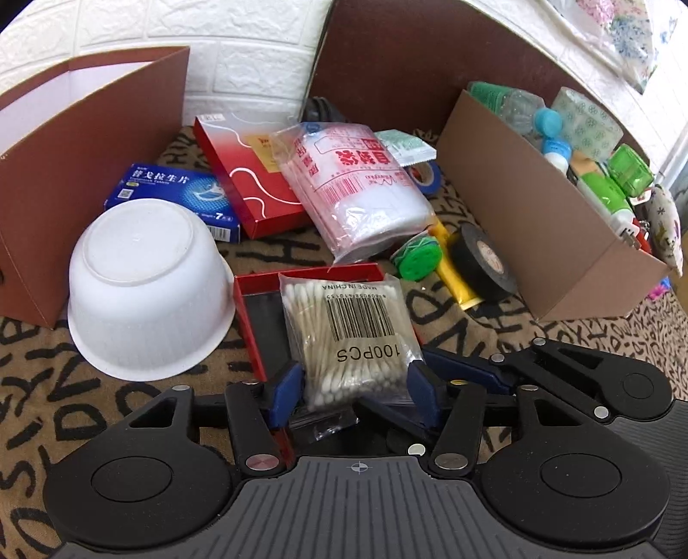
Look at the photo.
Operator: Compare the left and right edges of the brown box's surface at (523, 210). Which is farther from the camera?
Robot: left
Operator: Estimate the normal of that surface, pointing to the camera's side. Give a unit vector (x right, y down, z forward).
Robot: x=-0.95, y=-0.02, z=-0.31
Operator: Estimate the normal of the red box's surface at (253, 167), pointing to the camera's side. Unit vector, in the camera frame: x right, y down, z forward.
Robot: x=0.41, y=-0.54, z=-0.74
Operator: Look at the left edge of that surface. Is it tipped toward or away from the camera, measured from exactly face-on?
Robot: toward
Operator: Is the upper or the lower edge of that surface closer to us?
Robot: lower
